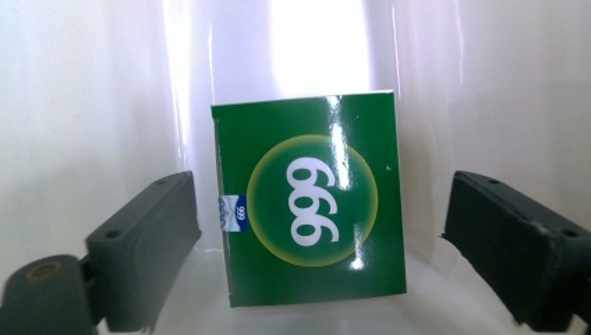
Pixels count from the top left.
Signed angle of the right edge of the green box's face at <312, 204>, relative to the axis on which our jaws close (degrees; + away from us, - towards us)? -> -2
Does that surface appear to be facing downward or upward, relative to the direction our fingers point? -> upward
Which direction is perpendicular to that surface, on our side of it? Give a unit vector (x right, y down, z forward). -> [-0.03, 0.04, -1.00]
